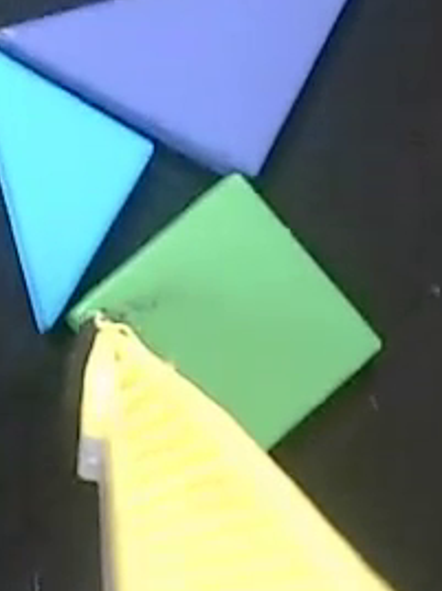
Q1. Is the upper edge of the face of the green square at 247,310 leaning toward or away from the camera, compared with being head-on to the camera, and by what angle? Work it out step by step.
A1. Normal (right, down, forward): [0.29, -0.08, -0.95]
Result: 4 degrees away.

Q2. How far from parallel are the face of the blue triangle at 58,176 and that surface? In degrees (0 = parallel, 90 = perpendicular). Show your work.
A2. Normal (right, down, forward): [0.23, -0.06, -0.97]
Other normal: [0.29, -0.08, -0.95]
Result: 3 degrees.

